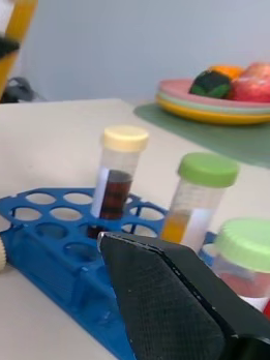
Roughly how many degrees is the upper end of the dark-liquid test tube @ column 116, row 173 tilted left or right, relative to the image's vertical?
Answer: Right by 13 degrees
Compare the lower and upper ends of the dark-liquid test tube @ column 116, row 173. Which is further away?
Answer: The lower end
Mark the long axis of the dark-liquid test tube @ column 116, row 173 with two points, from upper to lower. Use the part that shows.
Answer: column 127, row 125 and column 105, row 219
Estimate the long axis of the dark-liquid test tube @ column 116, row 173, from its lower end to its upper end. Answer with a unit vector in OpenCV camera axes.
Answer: (0.19, -0.90, -0.38)
